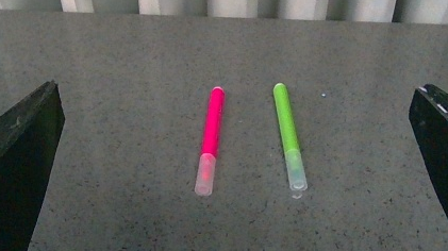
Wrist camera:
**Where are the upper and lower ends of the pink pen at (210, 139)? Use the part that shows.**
(218, 86) and (202, 195)

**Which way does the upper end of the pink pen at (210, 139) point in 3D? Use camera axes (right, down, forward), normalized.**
[0.09, -0.71, 0.70]

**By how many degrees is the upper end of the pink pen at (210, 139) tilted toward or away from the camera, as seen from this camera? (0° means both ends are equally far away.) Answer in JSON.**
{"direction": "away", "degrees": 43}

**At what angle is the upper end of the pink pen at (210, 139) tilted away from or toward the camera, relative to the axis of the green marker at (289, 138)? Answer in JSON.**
{"direction": "toward", "degrees": 1}

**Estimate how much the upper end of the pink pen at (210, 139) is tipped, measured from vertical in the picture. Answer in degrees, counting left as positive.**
-9

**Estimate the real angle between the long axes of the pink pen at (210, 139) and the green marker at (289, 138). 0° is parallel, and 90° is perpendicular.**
6 degrees.

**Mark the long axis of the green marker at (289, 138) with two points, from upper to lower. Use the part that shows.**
(278, 83) and (301, 197)

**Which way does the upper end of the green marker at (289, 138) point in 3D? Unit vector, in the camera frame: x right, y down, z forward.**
[-0.01, -0.71, 0.71]

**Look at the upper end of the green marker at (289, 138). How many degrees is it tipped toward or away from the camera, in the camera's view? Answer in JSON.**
{"direction": "away", "degrees": 43}

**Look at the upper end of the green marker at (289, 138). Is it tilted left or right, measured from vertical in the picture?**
Left.

